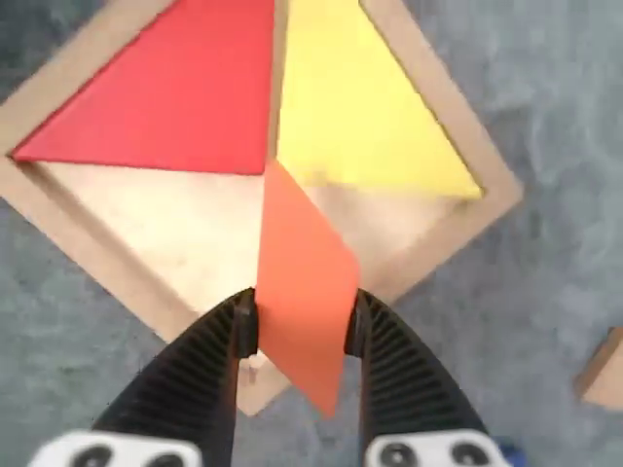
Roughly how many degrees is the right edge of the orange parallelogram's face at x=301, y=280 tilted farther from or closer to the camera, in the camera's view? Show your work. Normal (right, down, forward): [-0.01, 0.31, -0.95]
Result: Closer by 2°.
